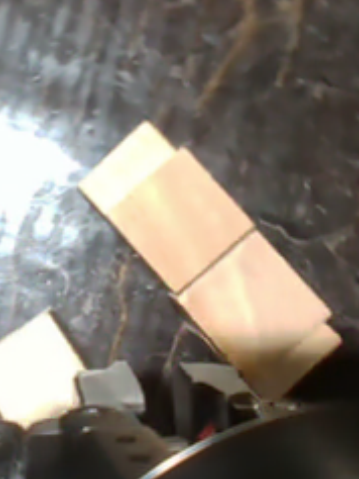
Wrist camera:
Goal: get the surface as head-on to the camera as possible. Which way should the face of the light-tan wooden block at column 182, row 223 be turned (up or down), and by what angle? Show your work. Normal (right, down, forward): [0.05, -0.04, -1.00]
Result: turn it 3 degrees down
